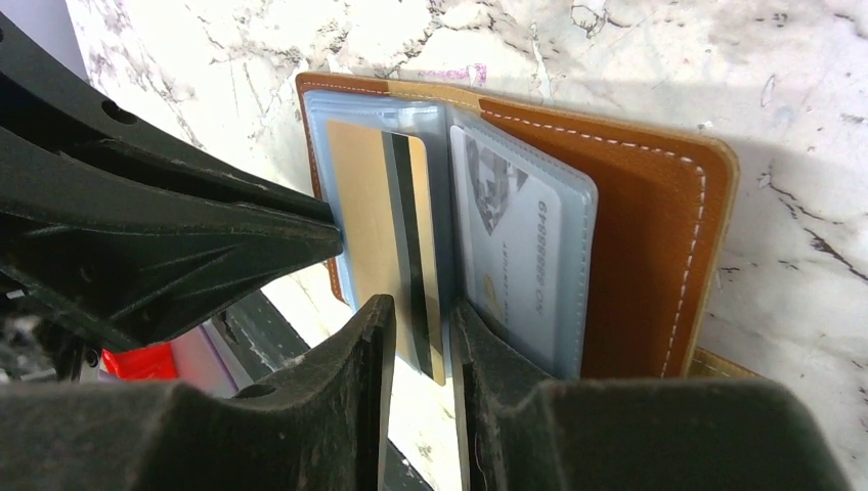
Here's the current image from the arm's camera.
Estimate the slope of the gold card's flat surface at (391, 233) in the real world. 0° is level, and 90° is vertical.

3 degrees

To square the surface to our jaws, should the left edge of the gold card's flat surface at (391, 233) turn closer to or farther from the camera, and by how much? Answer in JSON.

{"turn": "closer", "degrees": 46}

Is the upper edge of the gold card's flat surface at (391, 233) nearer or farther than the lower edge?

Nearer

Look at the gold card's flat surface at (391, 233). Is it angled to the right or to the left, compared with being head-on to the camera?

Left

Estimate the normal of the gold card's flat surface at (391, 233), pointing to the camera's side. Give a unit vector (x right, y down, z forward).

[-0.72, 0.35, -0.59]

